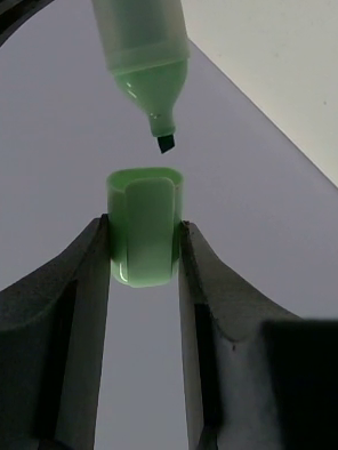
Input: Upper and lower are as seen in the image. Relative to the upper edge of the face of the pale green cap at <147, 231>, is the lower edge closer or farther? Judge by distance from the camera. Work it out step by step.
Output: Normal (right, down, forward): x=0.13, y=0.51, z=-0.85
Result: Farther
